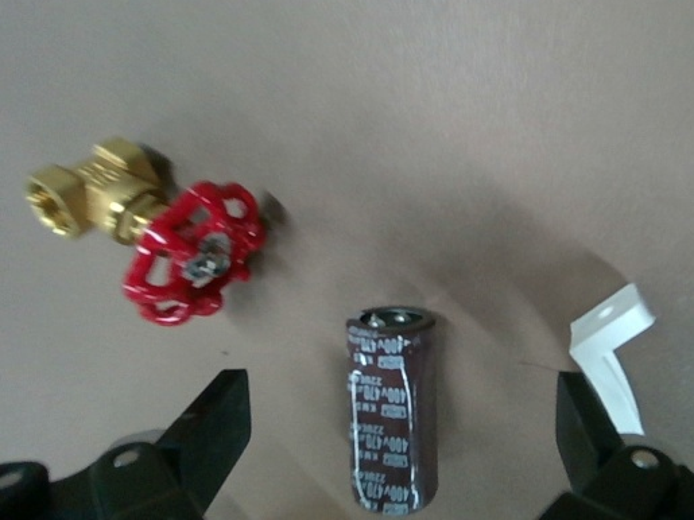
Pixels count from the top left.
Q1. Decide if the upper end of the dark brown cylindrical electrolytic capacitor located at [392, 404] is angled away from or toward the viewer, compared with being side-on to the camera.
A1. toward the viewer

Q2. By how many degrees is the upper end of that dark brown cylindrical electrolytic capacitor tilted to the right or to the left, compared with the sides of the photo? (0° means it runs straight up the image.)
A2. 2° to the left

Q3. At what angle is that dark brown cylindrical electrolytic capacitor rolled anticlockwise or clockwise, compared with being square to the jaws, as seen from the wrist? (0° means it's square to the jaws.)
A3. 1° anticlockwise

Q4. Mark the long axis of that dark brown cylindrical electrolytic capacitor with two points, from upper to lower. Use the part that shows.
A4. [388, 307] and [397, 515]

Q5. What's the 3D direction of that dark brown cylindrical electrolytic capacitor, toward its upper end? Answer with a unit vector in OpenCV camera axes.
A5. (-0.05, -0.98, -0.17)

